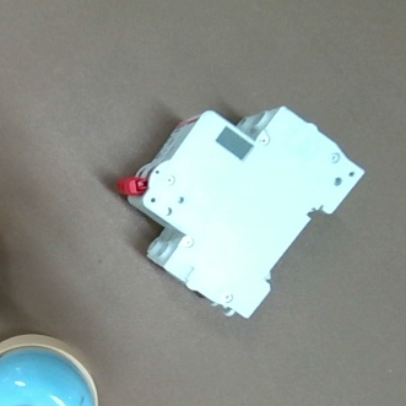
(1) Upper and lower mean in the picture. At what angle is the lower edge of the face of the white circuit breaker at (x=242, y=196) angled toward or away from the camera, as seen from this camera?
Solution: 2° away from the camera
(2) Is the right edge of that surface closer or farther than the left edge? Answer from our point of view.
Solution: Farther
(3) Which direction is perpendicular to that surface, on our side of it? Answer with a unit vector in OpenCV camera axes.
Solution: x=0.31, y=0.04, z=-0.95
